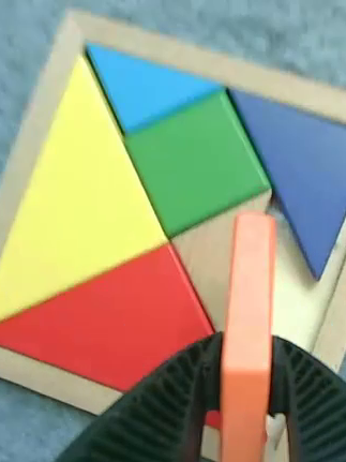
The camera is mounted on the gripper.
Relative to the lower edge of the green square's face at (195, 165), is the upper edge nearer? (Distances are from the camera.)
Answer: No
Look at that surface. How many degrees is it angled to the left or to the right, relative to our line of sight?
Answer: 16 degrees left
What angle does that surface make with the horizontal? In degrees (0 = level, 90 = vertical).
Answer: 2 degrees
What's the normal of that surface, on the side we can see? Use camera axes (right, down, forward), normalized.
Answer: [-0.31, -0.13, -0.94]
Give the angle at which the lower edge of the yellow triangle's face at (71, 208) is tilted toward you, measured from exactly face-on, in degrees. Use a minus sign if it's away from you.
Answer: 9
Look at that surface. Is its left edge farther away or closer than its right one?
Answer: Farther away
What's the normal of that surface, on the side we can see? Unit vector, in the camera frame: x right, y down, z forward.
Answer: [-0.32, -0.10, -0.94]
